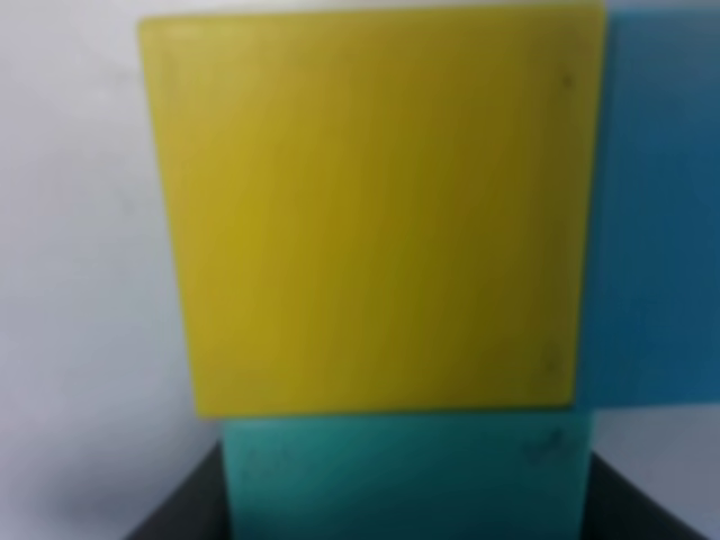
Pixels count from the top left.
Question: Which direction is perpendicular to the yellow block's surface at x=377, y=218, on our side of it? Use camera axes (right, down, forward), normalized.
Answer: [0.04, 0.33, -0.94]

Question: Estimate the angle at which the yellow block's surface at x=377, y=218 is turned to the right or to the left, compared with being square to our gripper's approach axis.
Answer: Right by 2°.

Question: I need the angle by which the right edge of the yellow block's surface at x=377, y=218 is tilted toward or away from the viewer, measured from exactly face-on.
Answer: Away by 4°.

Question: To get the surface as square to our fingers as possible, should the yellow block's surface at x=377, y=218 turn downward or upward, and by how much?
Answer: Turn it down by 3°.

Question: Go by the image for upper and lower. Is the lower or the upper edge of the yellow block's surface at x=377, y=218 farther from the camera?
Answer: Lower.

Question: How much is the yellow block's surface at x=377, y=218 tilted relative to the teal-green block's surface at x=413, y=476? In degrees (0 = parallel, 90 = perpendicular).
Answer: 1°.

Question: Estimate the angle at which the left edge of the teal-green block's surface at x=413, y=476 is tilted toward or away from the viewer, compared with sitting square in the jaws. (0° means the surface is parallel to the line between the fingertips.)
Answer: Toward by 1°.

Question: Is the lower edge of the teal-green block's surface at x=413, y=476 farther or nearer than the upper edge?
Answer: Farther.

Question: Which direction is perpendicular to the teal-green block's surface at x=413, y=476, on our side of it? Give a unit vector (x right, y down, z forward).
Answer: [0.02, 0.33, -0.94]

